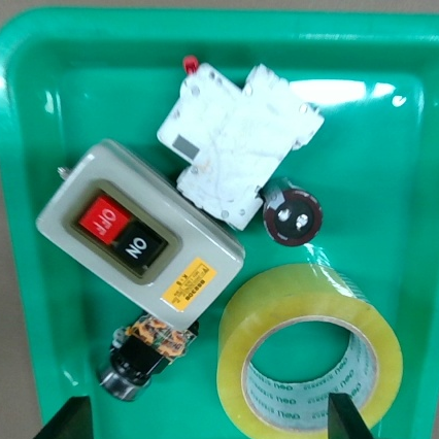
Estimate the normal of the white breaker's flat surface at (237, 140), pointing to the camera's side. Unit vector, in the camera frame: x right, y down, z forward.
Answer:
[-0.01, 0.23, -0.97]
